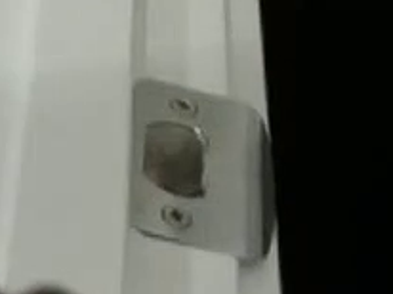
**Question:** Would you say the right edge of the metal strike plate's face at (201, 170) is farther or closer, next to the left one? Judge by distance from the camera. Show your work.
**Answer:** Normal (right, down, forward): [0.36, -0.54, -0.76]
Result: Farther

